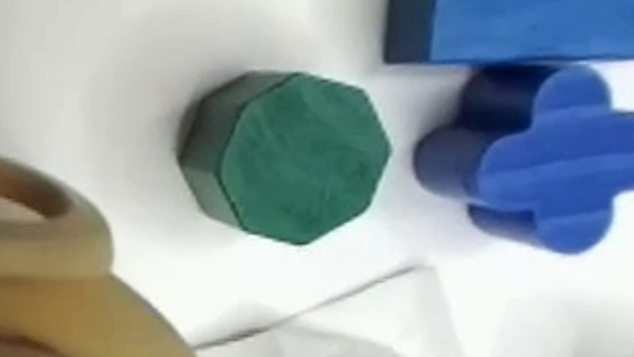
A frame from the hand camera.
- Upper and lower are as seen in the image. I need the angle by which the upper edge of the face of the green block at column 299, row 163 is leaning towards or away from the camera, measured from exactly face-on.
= Towards by 5°.
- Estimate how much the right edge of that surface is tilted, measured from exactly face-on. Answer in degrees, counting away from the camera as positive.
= 16
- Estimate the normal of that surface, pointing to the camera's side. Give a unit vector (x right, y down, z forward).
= [0.28, 0.09, -0.96]
